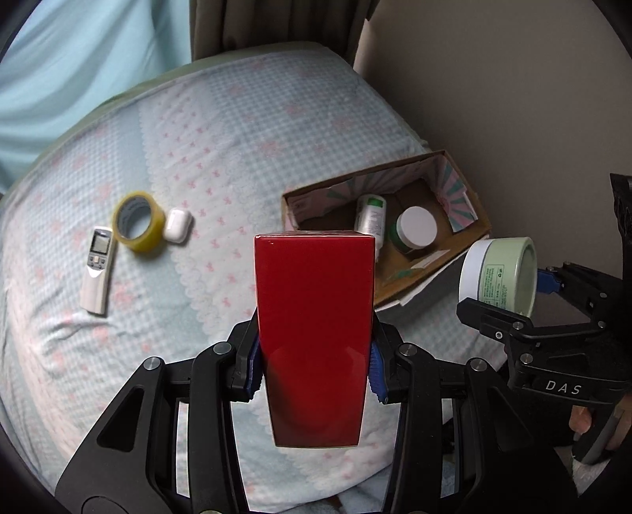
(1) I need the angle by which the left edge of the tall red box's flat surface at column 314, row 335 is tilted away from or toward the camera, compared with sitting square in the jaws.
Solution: 1° toward
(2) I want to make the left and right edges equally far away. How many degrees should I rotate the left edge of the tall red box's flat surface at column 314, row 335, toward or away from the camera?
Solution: turn it 1° away from the camera
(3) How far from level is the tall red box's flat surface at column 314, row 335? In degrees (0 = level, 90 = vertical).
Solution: 18°
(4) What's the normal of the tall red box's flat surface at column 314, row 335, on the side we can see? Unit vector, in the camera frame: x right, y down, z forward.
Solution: x=0.03, y=0.05, z=-1.00
